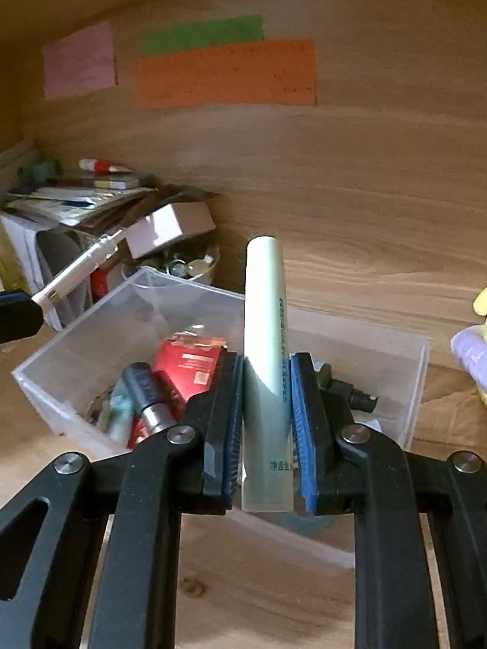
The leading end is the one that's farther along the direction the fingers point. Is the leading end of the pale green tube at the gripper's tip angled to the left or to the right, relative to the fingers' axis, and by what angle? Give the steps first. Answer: Ends: upper (262, 236); lower (269, 512)
Axis, lower to upper (right, down, forward): x=0.01, y=-0.85, z=0.52
Fingers: x=0.05, y=-0.38, z=0.92
Result: to the left by 1°
